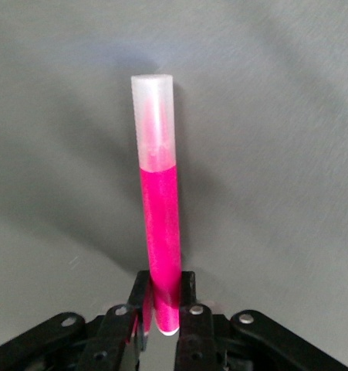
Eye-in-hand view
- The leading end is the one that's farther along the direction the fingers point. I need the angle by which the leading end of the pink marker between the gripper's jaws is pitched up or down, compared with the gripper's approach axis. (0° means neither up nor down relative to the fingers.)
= down by 72 degrees
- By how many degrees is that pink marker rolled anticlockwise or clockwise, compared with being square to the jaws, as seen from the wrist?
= anticlockwise by 1 degree
